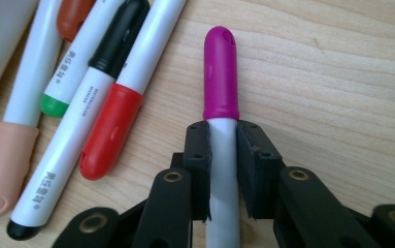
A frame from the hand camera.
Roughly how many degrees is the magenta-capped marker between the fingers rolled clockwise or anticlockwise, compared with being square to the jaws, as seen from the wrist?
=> 0 deg.
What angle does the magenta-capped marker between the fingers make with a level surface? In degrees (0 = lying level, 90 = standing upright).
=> 1 deg.
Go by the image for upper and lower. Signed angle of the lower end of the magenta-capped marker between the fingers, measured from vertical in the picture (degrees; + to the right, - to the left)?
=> 1
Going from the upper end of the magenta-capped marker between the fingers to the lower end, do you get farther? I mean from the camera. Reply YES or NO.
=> NO
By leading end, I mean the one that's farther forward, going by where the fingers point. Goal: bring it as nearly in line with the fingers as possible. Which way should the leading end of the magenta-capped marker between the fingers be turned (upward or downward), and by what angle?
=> Turn it downward by 64 deg.
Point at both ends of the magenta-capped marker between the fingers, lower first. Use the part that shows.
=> column 221, row 120 and column 219, row 26
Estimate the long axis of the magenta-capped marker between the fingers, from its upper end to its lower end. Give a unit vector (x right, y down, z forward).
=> [0.00, 0.99, -0.15]
